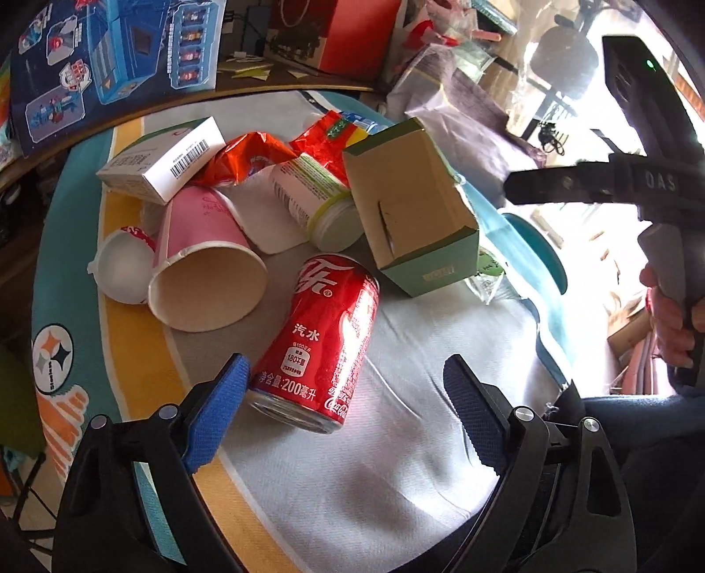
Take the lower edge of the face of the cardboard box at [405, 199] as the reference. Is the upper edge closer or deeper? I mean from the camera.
deeper
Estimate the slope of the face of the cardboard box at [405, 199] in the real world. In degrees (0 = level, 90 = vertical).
51°
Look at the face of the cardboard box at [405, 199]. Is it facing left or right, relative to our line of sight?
left
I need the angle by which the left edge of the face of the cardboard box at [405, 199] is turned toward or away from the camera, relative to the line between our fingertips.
away by 30°
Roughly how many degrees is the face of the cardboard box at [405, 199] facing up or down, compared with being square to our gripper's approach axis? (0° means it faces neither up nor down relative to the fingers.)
up by 21°
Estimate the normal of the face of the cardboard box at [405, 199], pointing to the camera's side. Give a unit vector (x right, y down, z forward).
(-0.46, -0.09, -0.88)
